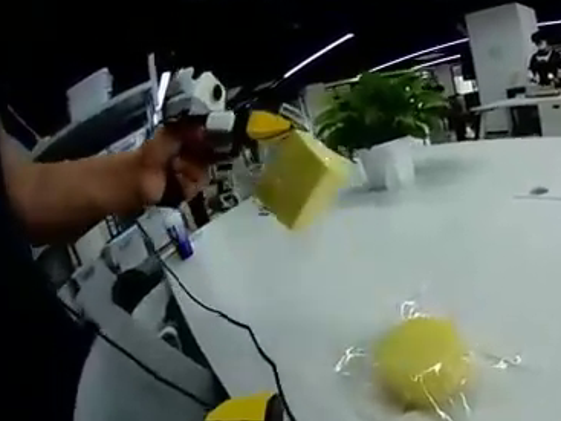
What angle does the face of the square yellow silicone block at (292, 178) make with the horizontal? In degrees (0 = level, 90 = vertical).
63 degrees
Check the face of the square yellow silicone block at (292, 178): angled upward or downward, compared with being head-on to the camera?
upward
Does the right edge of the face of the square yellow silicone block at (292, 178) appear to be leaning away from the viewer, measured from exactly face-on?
no
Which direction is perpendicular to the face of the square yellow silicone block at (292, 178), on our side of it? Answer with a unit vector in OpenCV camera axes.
x=-0.59, y=-0.07, z=-0.81
